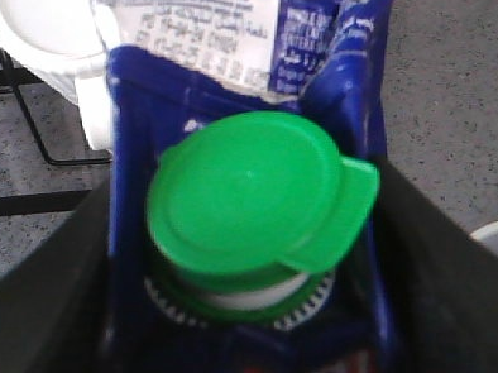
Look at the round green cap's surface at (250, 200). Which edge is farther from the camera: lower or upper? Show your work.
Normal (right, down, forward): x=-0.13, y=-0.58, z=-0.81
Result: The upper edge.
